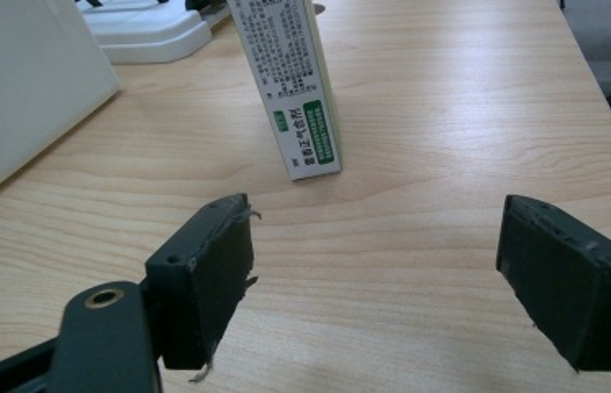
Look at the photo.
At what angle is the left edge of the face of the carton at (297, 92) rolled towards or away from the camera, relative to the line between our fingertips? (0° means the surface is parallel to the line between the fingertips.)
towards the camera by 6 deg

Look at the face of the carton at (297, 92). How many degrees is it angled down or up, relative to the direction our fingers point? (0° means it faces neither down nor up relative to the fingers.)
down by 21 deg

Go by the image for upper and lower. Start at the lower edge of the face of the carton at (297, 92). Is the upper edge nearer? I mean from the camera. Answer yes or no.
yes

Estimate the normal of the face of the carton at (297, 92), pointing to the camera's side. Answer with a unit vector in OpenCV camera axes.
[0.02, 0.63, -0.78]

